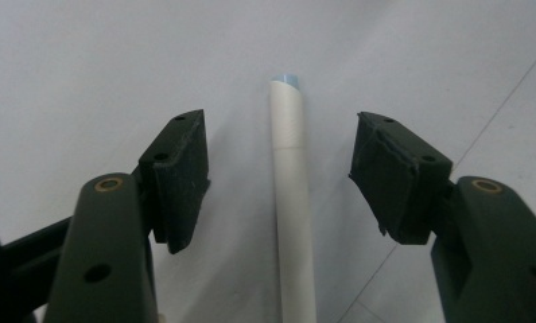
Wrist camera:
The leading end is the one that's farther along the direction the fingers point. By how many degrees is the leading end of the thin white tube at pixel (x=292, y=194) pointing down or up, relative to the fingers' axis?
73° up.
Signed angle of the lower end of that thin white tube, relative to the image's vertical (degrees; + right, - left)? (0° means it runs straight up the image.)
3
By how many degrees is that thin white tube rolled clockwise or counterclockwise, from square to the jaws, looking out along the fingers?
3° counterclockwise.
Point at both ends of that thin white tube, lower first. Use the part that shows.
(x=298, y=322) and (x=286, y=77)
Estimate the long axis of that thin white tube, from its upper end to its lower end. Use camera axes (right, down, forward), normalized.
[0.05, 1.00, 0.01]
